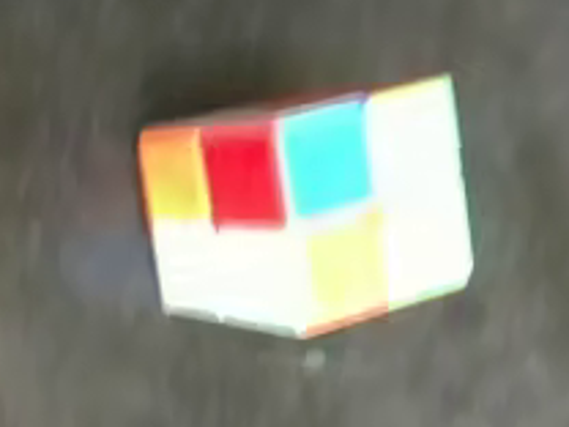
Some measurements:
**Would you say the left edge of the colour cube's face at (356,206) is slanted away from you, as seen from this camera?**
no

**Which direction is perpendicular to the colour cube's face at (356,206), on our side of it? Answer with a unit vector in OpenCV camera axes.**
(0.68, 0.04, -0.73)

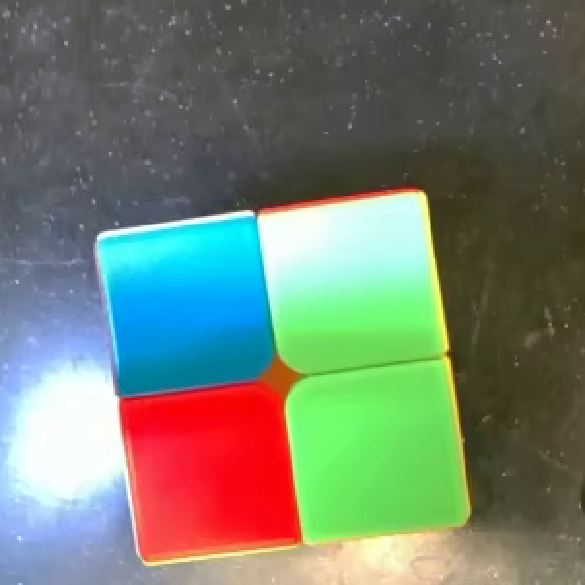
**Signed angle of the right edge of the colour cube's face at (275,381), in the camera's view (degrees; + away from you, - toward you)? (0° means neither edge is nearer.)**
-4

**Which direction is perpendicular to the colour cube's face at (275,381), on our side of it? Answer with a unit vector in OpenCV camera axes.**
(-0.04, 0.06, -1.00)

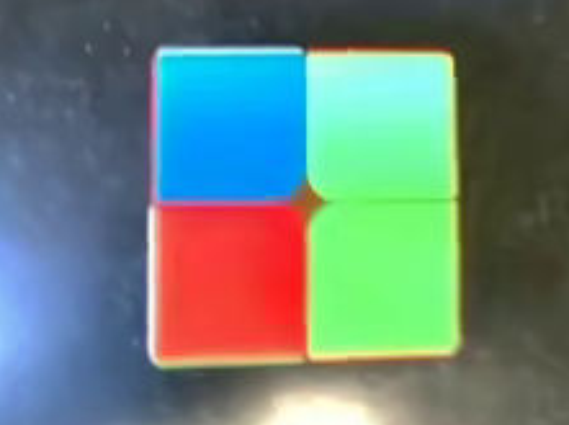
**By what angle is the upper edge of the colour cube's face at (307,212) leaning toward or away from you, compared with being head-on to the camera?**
toward by 4°

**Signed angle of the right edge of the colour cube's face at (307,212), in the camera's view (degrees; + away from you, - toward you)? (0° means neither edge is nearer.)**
3

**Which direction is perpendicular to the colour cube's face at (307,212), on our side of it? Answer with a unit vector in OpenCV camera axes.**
(0.03, 0.07, -1.00)

